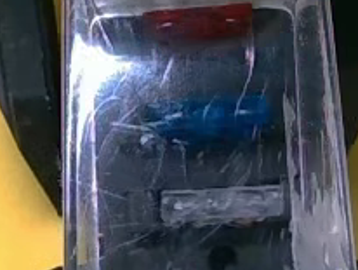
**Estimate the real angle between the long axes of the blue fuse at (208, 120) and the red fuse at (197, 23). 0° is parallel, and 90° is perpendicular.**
6 deg

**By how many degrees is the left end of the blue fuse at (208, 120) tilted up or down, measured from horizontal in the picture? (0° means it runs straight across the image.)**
down by 1 deg

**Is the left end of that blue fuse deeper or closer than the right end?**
closer

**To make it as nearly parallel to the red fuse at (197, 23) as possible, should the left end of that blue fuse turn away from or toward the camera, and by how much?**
turn it away from the camera by 5 deg

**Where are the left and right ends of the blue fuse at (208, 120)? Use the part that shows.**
(146, 121) and (270, 119)

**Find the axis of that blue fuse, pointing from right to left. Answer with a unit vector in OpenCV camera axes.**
(-0.99, 0.01, -0.12)

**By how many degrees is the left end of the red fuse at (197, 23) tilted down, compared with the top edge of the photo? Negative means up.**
4

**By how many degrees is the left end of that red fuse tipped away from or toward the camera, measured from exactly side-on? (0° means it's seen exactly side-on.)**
toward the camera by 4 deg

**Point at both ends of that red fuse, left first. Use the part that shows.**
(143, 27) and (251, 19)

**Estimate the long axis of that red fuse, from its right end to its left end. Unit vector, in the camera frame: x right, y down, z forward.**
(-1.00, 0.07, -0.04)

